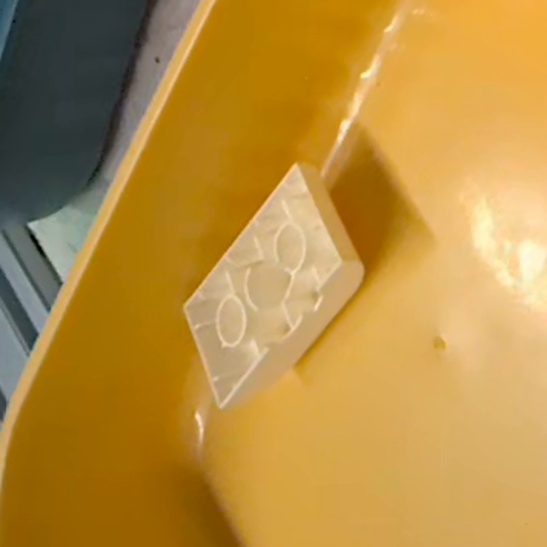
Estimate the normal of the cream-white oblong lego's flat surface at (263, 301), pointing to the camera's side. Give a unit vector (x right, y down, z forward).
x=-0.60, y=0.18, z=-0.78
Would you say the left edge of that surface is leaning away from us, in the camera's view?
yes
